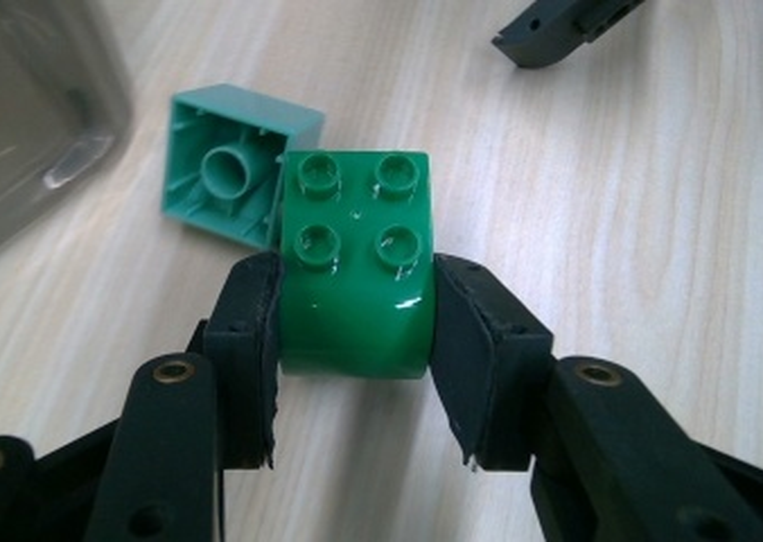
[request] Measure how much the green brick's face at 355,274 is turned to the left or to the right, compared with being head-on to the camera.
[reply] Right by 7°.
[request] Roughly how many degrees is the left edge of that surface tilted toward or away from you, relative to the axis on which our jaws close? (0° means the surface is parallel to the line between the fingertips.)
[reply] Toward by 2°.
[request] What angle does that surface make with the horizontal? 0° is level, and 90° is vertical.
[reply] 14°.
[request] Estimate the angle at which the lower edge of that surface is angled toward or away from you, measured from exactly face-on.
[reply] Toward by 5°.
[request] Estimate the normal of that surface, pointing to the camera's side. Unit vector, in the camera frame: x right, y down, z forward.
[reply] [0.17, -0.10, -0.98]
